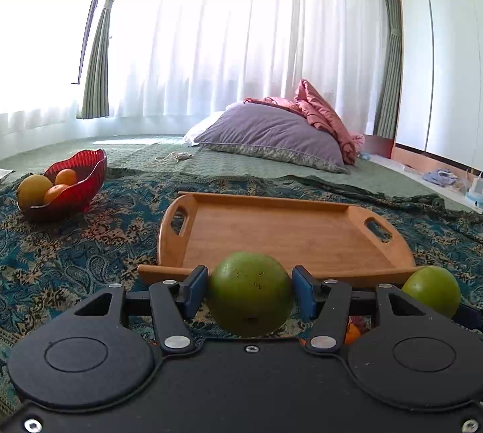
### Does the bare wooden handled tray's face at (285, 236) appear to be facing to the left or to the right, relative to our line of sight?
To the right

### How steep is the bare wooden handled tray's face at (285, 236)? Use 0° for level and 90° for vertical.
1 degree

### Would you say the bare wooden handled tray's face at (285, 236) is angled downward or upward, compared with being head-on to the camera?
Upward

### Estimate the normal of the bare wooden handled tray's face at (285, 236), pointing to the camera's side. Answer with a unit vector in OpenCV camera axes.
[0.09, -0.90, -0.42]

